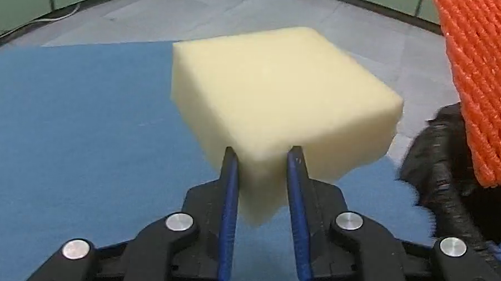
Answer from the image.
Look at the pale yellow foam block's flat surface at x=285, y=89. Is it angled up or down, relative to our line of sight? Up.
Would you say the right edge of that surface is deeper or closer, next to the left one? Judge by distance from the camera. Deeper.
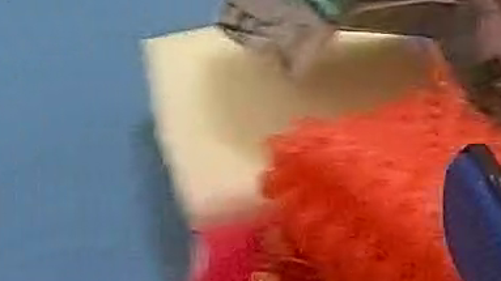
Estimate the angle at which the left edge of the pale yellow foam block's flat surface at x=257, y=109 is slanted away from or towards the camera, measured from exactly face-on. Towards the camera by 2°.
